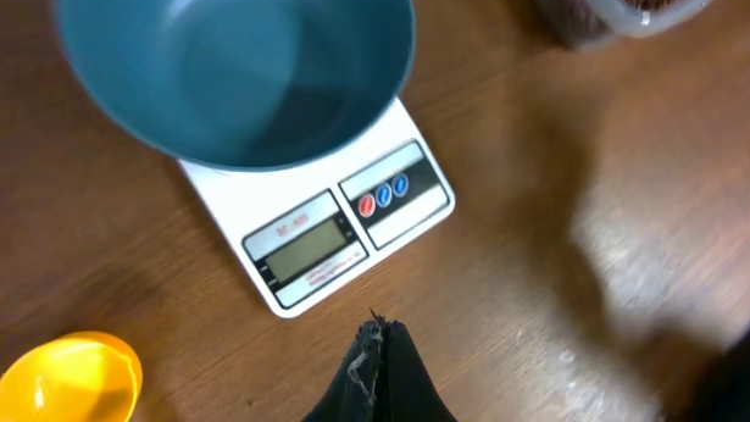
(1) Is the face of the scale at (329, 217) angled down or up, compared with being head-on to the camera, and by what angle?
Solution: 2 degrees up
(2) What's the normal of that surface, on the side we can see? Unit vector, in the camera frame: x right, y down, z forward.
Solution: x=0.23, y=-0.05, z=-0.97
